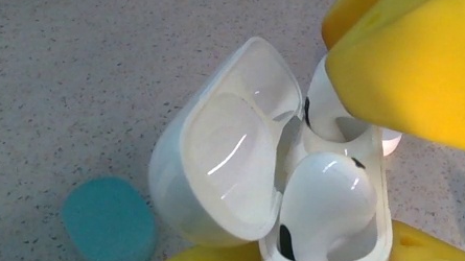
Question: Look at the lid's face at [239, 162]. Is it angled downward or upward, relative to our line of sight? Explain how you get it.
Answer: Normal (right, down, forward): [0.70, -0.51, -0.50]
Result: upward

